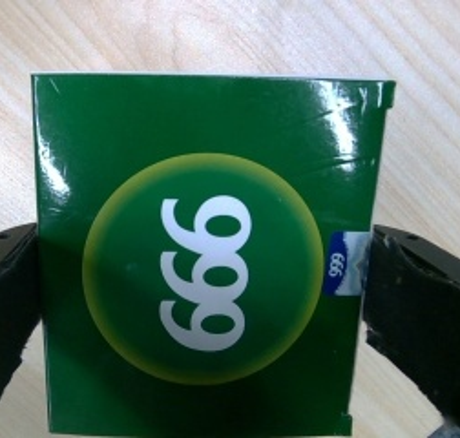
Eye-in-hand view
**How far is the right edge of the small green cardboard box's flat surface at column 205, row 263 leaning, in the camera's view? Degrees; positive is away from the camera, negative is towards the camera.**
4

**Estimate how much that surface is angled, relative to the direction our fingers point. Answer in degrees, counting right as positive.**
-3

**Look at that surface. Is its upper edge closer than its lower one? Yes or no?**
Yes.

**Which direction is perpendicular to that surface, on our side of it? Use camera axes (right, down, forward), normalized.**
x=0.12, y=0.21, z=-0.97

